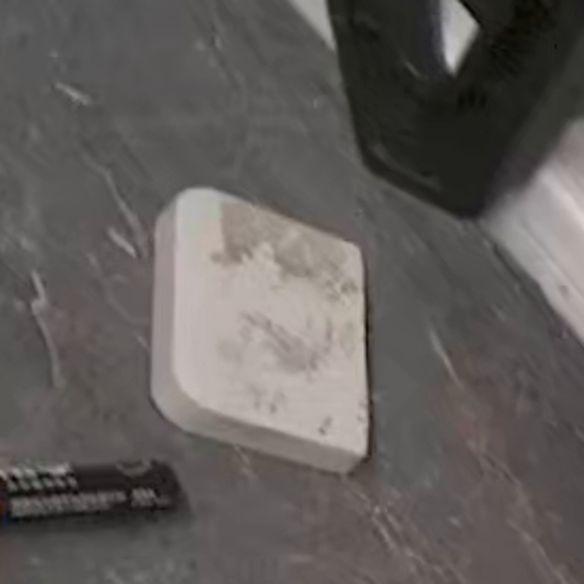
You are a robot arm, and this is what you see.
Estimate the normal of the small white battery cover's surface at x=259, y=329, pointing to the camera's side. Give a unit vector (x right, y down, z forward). x=0.43, y=-0.50, z=-0.75
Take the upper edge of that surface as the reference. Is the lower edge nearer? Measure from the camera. Yes.
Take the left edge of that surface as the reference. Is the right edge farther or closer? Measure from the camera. Farther.
